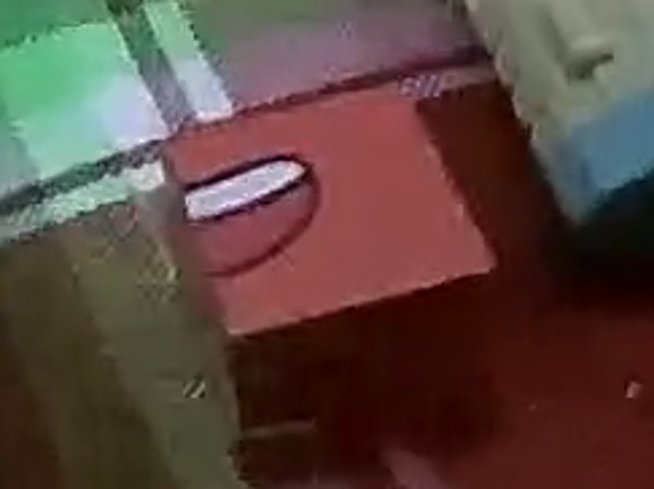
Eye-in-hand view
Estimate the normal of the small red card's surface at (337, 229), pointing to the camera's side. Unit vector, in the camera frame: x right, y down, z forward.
x=-0.03, y=-0.49, z=-0.87
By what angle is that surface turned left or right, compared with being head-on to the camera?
left by 2 degrees
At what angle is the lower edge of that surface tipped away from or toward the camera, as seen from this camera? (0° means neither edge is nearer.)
toward by 30 degrees
